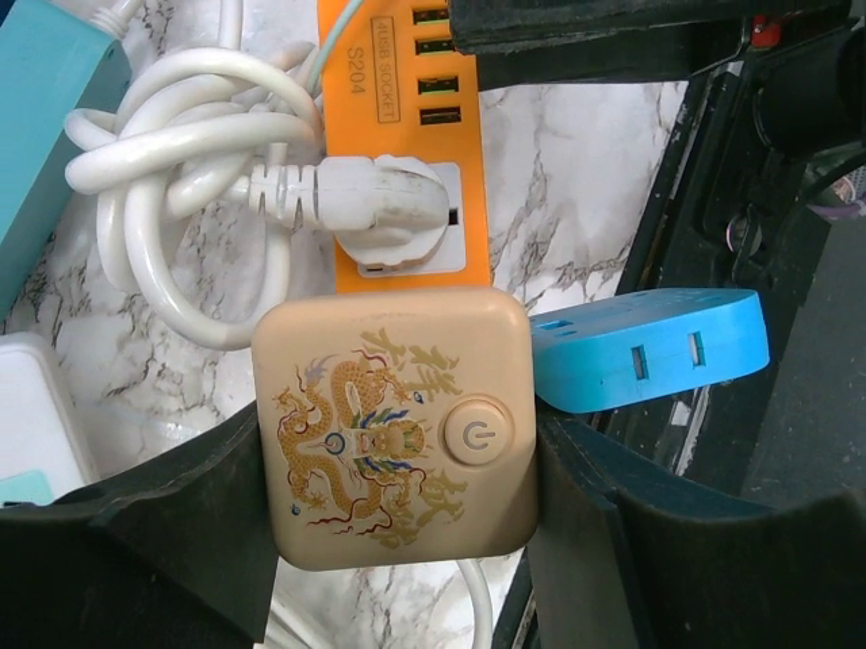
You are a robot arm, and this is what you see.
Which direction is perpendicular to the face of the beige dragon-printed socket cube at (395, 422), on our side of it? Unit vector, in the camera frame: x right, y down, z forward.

(0.04, 0.08, -1.00)

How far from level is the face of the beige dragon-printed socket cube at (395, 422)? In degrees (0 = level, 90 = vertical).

15°

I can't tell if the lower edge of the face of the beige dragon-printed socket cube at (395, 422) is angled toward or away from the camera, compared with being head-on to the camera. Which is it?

away from the camera

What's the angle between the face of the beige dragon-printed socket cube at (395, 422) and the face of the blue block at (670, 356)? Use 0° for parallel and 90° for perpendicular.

5°

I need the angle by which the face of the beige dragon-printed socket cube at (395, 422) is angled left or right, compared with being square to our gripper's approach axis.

right by 4°

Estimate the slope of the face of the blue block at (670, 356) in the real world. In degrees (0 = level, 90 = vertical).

18°

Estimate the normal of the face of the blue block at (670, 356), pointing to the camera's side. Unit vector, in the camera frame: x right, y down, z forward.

(-0.01, 0.01, -1.00)

